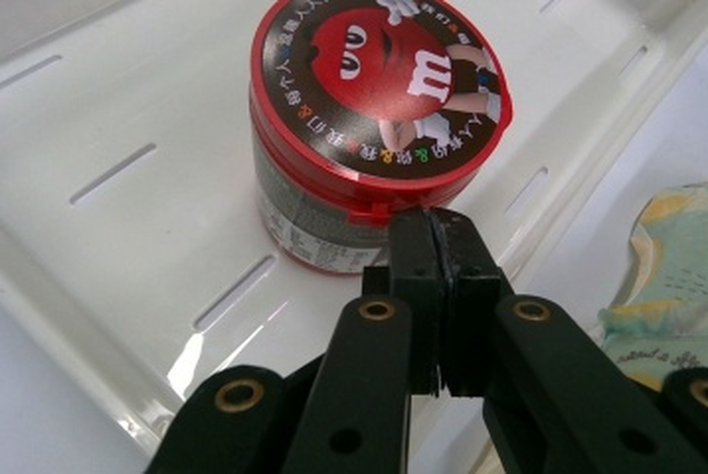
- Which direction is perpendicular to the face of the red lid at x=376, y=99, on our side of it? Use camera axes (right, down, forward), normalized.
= (0.14, -0.30, -0.94)
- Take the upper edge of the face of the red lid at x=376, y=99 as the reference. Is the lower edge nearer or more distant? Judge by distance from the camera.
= nearer
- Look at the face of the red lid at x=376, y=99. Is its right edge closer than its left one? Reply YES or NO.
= NO
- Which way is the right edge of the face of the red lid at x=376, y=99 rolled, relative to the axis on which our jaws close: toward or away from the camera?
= away from the camera
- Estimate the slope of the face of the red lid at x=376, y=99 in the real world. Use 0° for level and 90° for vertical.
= 2°
